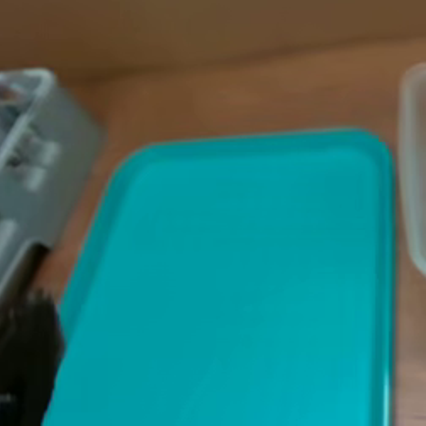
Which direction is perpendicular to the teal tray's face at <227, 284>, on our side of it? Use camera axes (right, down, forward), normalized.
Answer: x=-0.39, y=-0.52, z=-0.76
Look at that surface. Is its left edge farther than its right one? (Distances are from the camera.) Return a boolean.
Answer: true
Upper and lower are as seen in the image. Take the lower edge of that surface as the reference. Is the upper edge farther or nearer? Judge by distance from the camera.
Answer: farther
